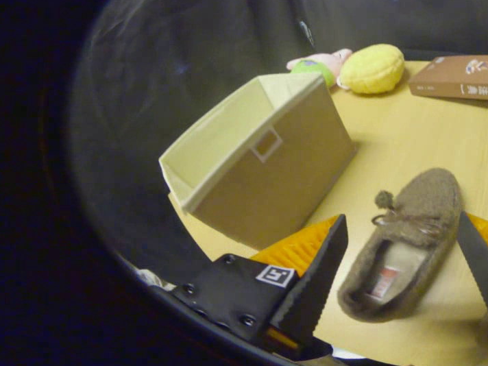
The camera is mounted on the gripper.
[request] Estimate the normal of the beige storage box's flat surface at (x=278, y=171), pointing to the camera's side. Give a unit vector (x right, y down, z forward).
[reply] (0.50, 0.31, -0.81)
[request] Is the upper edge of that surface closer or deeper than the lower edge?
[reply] Closer.
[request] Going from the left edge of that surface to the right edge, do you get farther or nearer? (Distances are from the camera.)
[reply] Farther.
